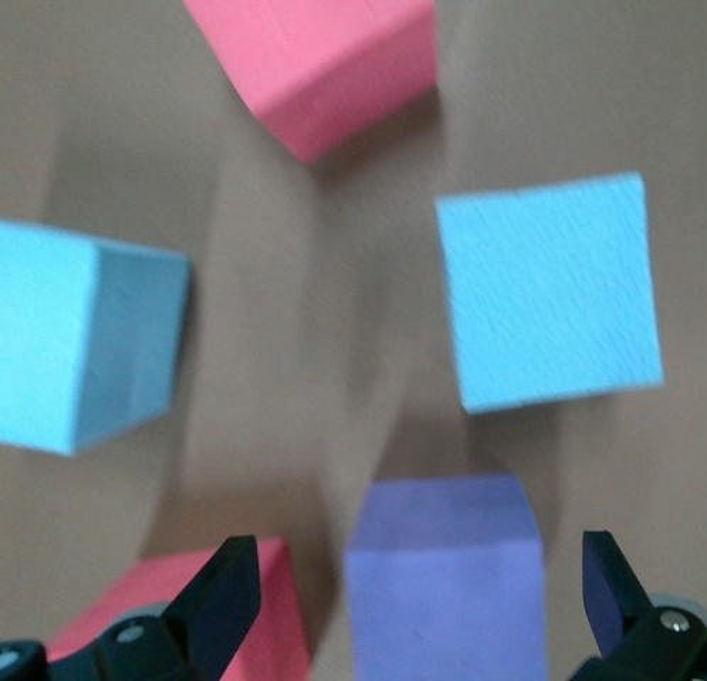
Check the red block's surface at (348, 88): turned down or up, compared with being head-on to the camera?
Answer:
Down.
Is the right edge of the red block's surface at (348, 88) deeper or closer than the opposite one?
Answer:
Deeper.
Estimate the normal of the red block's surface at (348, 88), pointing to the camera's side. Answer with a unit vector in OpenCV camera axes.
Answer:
(0.52, 0.86, -0.03)
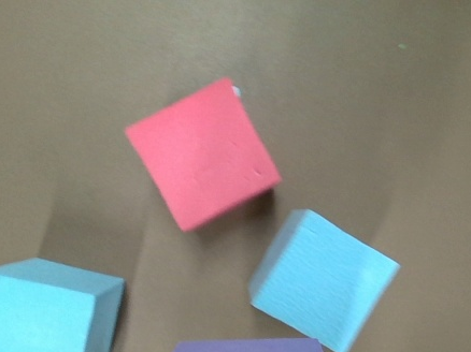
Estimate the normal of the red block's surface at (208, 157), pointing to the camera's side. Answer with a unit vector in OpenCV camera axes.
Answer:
(-0.01, -0.06, -1.00)
